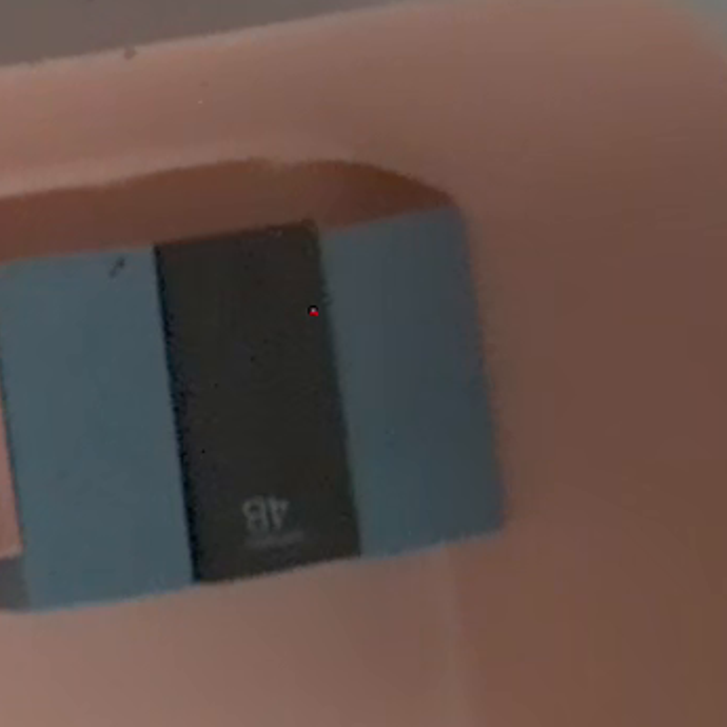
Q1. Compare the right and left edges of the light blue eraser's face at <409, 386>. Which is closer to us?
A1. left

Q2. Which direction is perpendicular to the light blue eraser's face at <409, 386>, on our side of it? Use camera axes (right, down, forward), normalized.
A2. x=0.75, y=-0.05, z=-0.66

